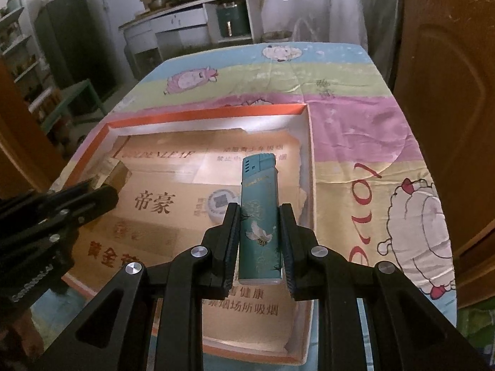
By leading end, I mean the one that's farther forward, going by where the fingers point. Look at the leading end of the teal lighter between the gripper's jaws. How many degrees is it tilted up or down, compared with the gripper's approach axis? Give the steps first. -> Ends: upper (260, 153); lower (259, 284)
Axis, lower to upper (right, down, forward): (0.04, -0.85, 0.52)
Fingers: (0.06, -0.40, 0.92)
Result: 35° up
